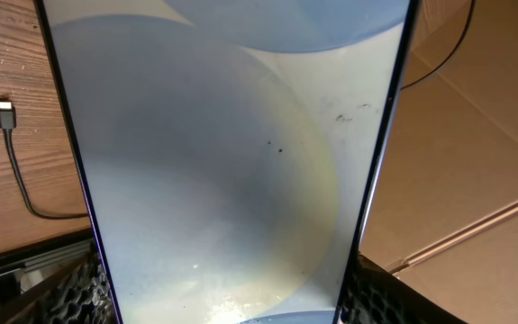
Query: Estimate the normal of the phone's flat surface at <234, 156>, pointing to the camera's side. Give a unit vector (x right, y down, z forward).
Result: x=0.06, y=0.43, z=-0.90
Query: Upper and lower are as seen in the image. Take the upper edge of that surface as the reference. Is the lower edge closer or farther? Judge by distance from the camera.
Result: Farther
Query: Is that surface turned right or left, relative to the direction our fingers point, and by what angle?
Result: 1° left
